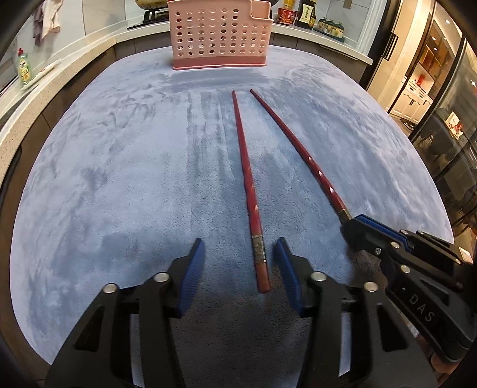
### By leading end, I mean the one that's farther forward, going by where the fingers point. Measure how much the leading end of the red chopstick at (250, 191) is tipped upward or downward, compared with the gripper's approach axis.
44 degrees up

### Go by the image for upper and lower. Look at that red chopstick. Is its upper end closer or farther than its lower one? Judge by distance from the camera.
farther

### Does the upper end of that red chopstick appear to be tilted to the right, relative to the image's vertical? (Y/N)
N

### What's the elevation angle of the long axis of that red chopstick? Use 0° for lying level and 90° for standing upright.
1 degree

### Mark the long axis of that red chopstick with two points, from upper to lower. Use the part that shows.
(233, 90) and (264, 293)

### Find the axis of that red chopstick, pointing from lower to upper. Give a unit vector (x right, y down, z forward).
[-0.10, -0.86, 0.51]

